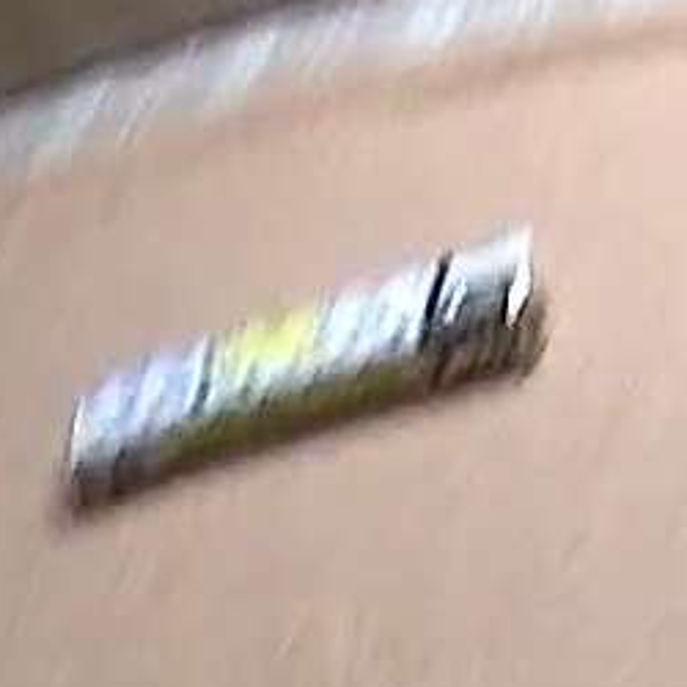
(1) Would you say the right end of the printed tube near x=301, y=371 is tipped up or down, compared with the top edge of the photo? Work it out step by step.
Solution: Ends: right x=552, y=291; left x=55, y=466
Result: Up
